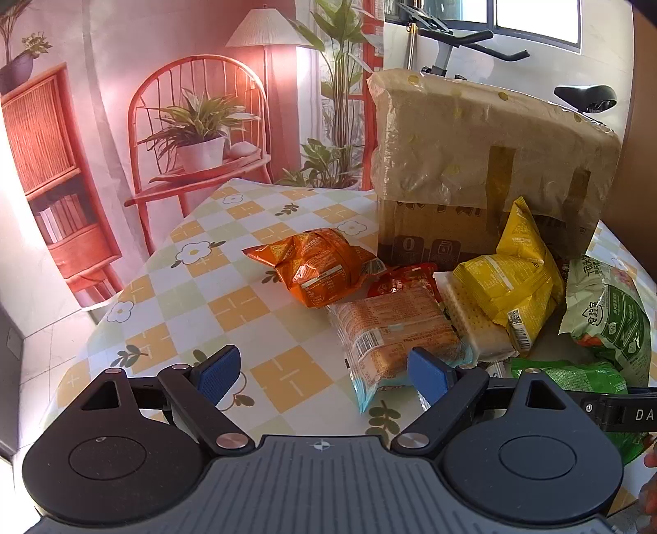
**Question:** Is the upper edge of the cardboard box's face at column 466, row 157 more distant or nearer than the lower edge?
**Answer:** nearer

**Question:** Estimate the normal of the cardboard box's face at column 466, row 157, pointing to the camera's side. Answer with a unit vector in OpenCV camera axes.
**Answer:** (-0.18, 0.61, -0.77)

